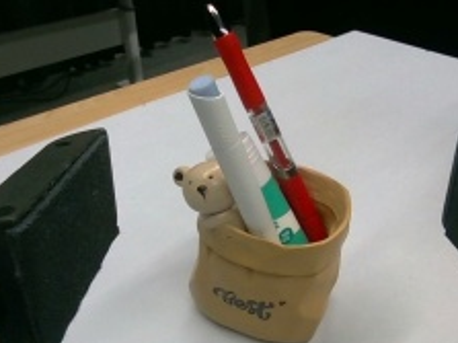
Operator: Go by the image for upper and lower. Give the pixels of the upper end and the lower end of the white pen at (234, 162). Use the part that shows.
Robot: (199, 77) and (268, 245)
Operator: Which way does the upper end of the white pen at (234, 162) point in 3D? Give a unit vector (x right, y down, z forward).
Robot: [-0.31, -0.75, -0.59]
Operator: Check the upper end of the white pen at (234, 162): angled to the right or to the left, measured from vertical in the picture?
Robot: To the left
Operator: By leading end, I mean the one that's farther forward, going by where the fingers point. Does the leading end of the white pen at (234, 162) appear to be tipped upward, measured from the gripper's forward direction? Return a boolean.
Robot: False
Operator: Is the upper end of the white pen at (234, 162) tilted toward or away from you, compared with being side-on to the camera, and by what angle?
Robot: 37° toward me
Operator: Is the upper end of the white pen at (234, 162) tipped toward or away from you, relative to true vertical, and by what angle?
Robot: 4° toward me
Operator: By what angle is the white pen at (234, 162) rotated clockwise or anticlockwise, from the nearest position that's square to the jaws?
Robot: 18° anticlockwise
